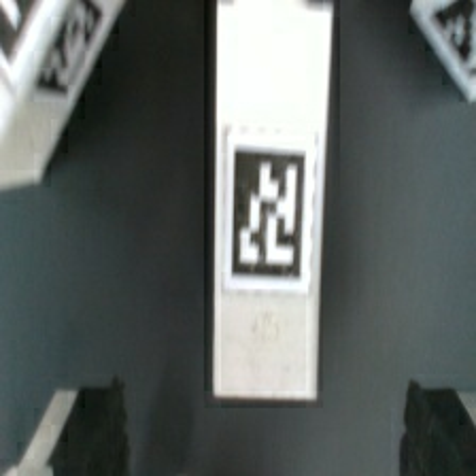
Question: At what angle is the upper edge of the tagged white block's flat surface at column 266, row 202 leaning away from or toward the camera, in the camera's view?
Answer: 6 degrees toward the camera

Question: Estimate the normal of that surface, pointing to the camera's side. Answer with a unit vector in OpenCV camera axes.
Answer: x=0.02, y=0.16, z=-0.99

